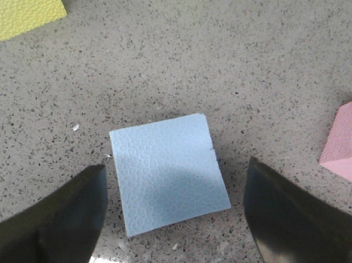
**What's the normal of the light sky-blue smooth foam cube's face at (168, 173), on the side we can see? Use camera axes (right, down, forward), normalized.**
x=0.09, y=-0.24, z=-0.97

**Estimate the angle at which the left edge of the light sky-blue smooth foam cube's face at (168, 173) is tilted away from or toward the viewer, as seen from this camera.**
toward the viewer by 4 degrees

